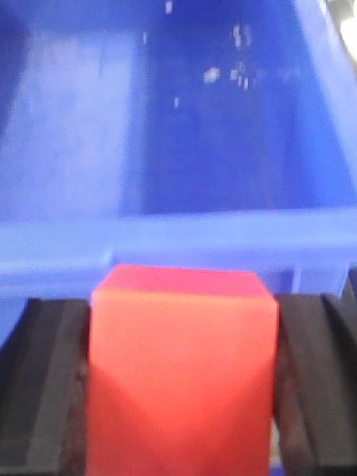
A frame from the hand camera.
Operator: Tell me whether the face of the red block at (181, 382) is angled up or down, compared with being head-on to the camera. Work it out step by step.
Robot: Normal (right, down, forward): x=0.05, y=0.16, z=-0.99
Result: down
